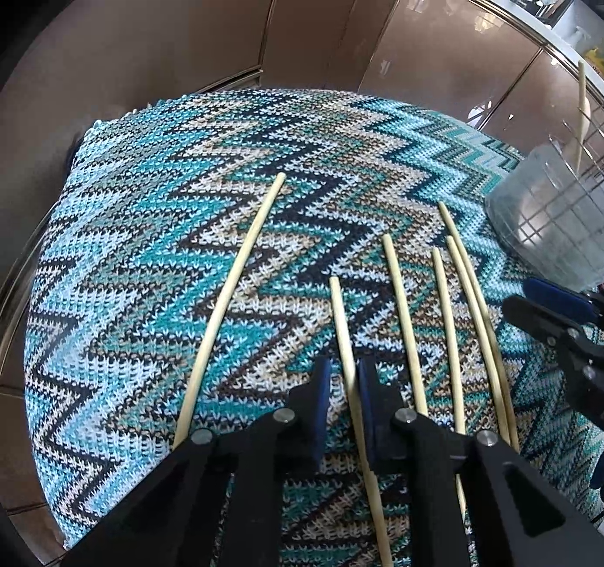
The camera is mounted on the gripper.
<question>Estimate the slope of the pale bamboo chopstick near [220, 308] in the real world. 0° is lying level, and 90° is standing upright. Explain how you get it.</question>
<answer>Ends: lower [178, 450]; upper [284, 173]
Axis, upper to lower (right, down, forward): (-0.28, 0.87, -0.41)
Up: (0.14, -0.39, -0.91)
Result: 1°.</answer>
